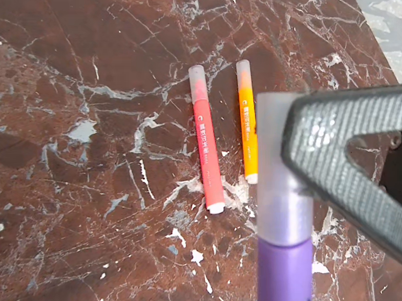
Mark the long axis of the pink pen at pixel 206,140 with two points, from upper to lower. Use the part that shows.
195,65 and 216,213

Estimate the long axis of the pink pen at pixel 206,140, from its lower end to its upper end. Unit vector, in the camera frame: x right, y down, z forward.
x=-0.14, y=-0.93, z=0.34

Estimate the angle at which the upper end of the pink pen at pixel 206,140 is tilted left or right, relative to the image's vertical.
8 degrees left.

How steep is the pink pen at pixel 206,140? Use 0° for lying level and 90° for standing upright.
1 degree.

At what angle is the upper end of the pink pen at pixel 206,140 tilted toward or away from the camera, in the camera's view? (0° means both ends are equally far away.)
22 degrees away from the camera.

